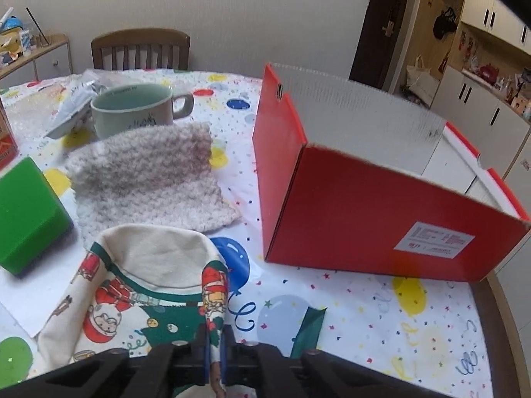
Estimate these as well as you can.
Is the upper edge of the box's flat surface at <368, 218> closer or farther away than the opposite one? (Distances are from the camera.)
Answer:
Closer
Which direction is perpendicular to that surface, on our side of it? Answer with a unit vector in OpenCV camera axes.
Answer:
x=0.02, y=0.68, z=-0.73
